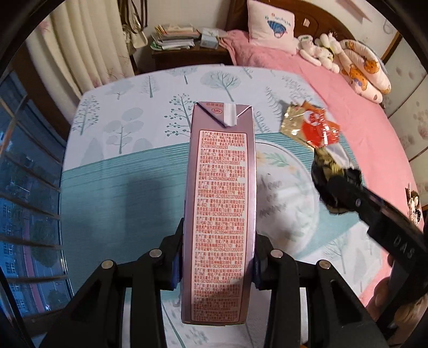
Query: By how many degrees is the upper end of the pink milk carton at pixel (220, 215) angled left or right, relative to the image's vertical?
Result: 2° right
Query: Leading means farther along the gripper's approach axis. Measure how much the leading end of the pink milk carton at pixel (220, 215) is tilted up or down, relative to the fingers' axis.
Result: 61° up
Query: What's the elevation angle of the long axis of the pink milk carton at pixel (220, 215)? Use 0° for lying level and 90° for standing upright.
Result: 8°
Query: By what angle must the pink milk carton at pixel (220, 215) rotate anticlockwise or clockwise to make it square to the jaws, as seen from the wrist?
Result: Turn it 2° anticlockwise
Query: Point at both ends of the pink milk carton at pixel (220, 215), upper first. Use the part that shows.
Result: (223, 102) and (215, 326)
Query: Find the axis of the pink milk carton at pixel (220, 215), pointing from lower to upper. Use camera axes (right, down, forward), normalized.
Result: x=0.04, y=-0.96, z=0.27
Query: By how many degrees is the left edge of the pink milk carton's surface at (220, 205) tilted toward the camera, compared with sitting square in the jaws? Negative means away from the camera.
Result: 3
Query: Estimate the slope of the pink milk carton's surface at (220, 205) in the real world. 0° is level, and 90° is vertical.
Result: 9°
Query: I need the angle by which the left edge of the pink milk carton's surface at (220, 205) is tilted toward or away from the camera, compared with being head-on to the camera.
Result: 6° toward the camera
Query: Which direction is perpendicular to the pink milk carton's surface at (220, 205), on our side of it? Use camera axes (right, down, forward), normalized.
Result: x=0.07, y=-0.26, z=-0.96
